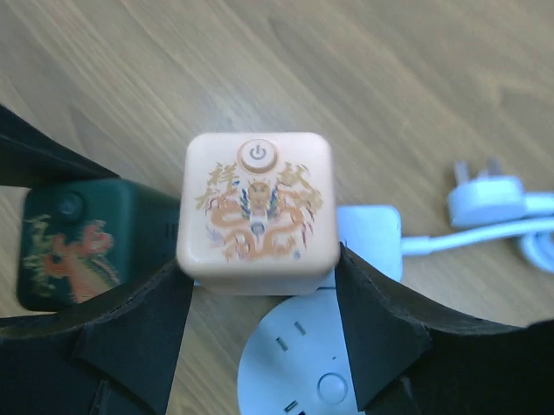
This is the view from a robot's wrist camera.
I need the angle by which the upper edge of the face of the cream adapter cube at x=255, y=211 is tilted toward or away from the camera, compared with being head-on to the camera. away by 18°
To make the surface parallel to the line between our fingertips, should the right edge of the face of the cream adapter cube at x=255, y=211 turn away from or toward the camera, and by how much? turn it away from the camera by 1°
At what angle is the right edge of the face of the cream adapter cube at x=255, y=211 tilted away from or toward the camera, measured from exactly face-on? toward by 5°
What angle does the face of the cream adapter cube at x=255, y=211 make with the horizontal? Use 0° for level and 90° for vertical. 13°
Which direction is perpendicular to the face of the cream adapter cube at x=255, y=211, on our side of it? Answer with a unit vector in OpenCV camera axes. (-0.02, -0.33, -0.94)
